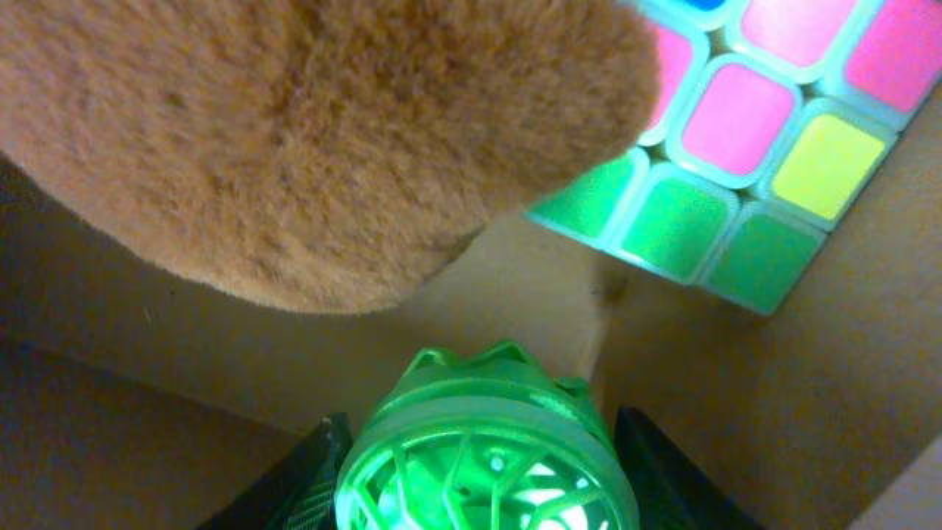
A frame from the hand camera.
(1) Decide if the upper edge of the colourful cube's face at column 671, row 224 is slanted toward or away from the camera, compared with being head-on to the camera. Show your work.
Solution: Normal (right, down, forward): [-0.03, 0.37, -0.93]
Result: toward the camera
